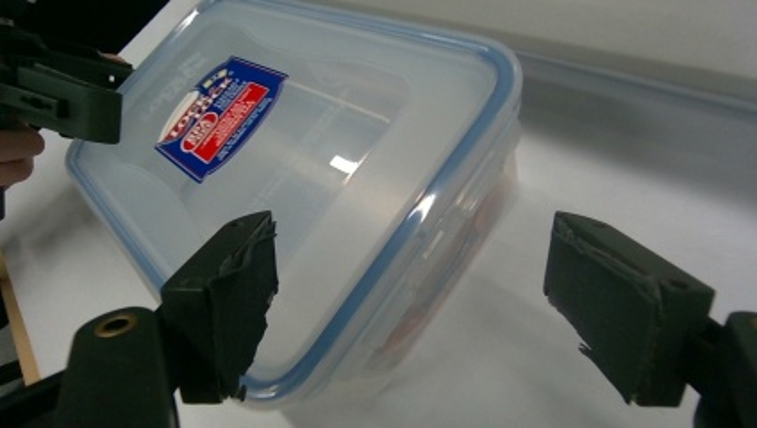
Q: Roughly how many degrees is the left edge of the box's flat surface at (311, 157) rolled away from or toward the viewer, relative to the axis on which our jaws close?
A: away from the viewer by 22°
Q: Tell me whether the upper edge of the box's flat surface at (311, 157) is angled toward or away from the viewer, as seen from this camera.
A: away from the viewer
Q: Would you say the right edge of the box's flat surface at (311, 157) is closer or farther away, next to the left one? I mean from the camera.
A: closer
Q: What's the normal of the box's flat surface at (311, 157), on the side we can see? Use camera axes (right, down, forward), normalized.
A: x=-0.36, y=-0.40, z=-0.84
